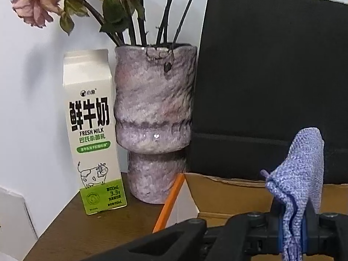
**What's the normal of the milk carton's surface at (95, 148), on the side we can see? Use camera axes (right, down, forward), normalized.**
(0.36, 0.29, -0.89)

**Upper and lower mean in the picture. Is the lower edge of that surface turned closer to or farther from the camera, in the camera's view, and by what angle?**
20° farther from the camera

